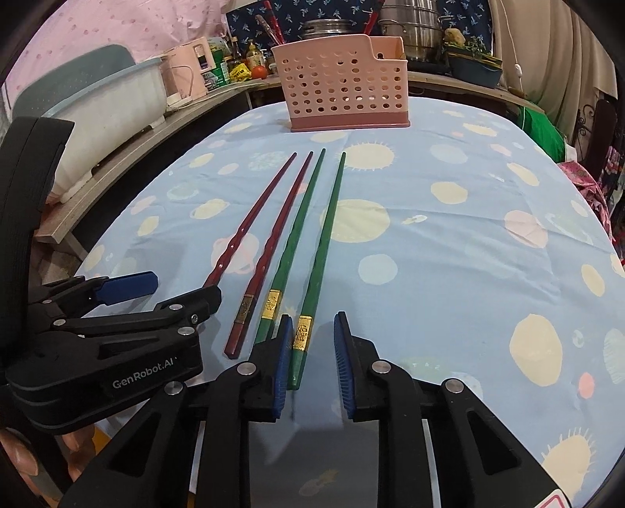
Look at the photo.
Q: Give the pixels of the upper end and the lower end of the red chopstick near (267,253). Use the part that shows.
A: (312,151) and (229,358)
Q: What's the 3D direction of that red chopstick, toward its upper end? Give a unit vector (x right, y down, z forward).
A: x=0.18, y=-0.74, z=0.65
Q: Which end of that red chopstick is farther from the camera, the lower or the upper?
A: Upper
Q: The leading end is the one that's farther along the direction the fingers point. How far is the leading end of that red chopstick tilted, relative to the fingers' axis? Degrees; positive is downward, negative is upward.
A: -36
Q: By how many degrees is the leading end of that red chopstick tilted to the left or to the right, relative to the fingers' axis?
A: 13° right
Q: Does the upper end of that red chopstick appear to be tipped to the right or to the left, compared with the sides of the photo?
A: Right
